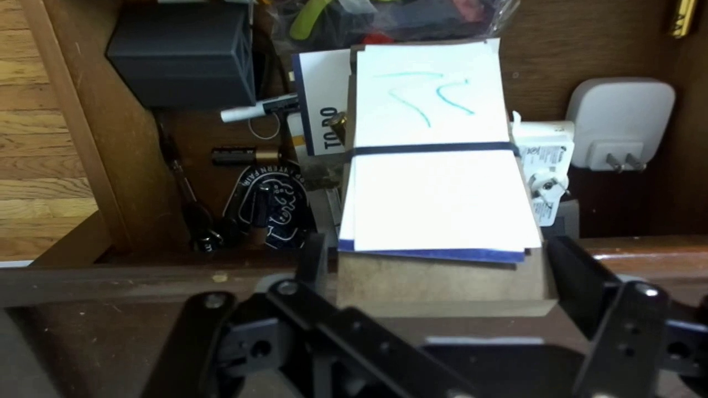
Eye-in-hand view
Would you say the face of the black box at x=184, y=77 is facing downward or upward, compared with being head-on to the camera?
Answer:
Down
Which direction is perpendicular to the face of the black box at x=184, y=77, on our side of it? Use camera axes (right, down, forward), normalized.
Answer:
x=-0.04, y=0.85, z=-0.53
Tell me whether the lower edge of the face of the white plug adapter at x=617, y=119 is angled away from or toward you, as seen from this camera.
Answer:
Away
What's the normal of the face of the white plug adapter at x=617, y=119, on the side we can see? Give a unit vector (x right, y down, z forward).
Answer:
x=-0.05, y=0.39, z=-0.92
